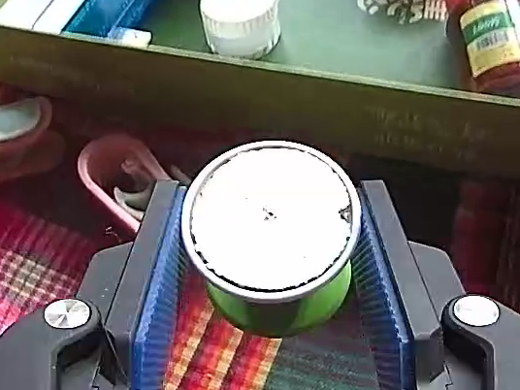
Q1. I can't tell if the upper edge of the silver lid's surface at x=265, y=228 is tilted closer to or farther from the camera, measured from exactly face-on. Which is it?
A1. Farther from the camera

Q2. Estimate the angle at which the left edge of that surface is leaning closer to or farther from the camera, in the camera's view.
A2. Farther from the camera by 6 deg

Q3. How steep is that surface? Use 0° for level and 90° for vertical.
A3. 3 deg

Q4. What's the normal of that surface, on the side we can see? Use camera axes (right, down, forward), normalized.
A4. (-0.11, -0.49, -0.87)

